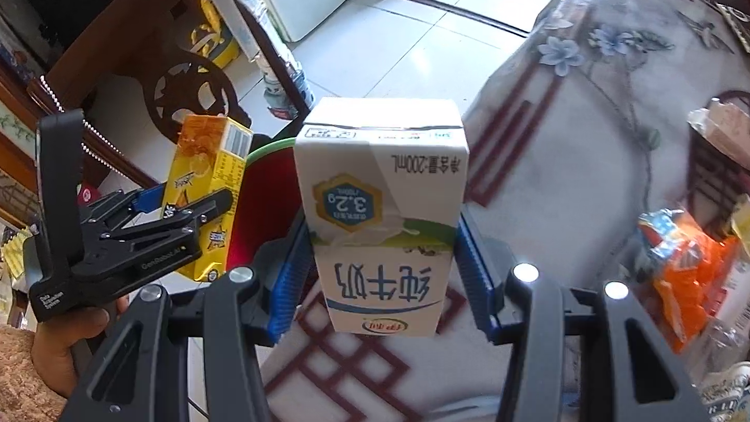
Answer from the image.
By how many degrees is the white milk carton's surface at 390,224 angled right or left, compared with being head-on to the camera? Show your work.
Normal (right, down, forward): x=-0.10, y=0.59, z=-0.80
Result: left by 4°

